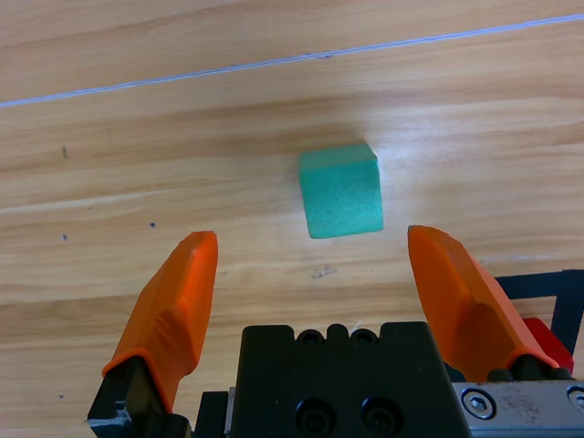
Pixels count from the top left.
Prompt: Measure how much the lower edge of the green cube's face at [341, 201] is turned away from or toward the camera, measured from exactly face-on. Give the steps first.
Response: Normal (right, down, forward): x=-0.07, y=0.38, z=-0.92
Result: Away from the camera by 20 degrees

